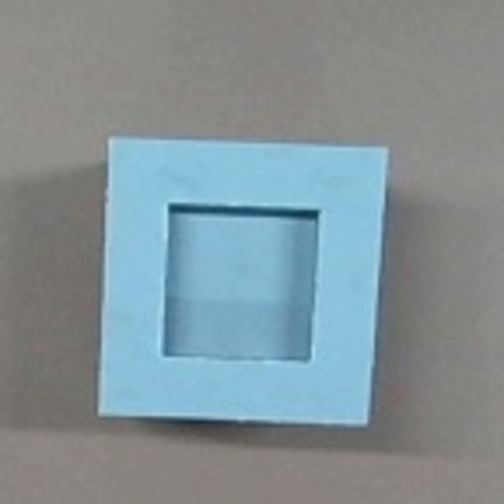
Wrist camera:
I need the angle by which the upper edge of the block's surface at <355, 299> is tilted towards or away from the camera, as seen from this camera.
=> 2 deg towards.
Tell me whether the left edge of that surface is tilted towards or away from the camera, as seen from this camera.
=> Towards.
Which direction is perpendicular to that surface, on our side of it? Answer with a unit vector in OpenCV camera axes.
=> [0.08, 0.01, -1.00]
